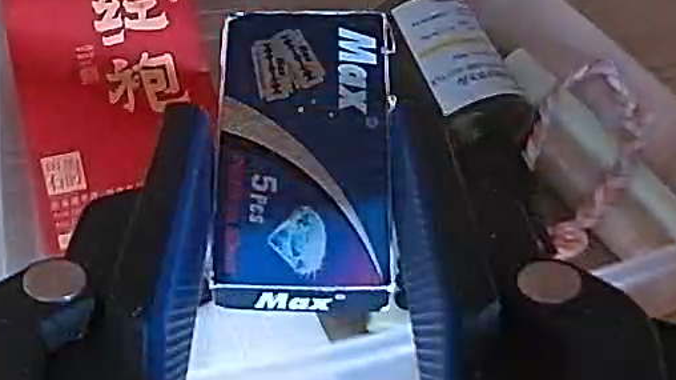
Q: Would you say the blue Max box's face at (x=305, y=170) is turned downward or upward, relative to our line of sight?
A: Upward.
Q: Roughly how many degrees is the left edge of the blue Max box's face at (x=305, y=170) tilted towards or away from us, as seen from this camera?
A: 3 deg towards us.
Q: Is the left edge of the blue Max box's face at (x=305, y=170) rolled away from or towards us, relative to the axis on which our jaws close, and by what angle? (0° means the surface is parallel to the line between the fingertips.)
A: 2 deg towards us.
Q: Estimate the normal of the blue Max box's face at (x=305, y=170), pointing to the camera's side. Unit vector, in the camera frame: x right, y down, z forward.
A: (0.09, -0.36, -0.93)
